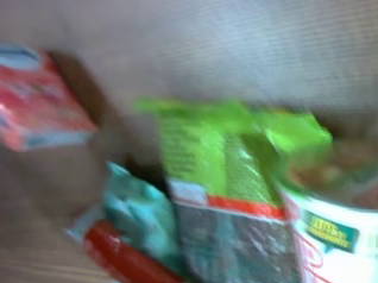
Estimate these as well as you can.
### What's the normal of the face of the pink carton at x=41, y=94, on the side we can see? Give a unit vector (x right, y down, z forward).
x=0.53, y=-0.53, z=-0.66

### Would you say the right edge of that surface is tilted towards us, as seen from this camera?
No

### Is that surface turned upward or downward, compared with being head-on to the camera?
Up

